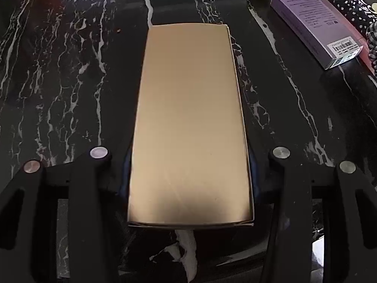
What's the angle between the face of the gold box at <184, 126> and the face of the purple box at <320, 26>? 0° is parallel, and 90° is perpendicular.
1 degree.
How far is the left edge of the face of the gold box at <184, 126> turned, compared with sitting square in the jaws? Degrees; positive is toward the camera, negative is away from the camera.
0
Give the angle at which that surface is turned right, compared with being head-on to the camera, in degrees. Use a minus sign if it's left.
0
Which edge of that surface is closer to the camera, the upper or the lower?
Lower.
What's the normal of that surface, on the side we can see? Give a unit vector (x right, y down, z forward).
x=0.01, y=-0.33, z=-0.94
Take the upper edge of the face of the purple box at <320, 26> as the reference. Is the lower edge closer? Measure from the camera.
Yes.
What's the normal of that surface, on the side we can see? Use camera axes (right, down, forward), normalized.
x=0.03, y=-0.34, z=-0.94
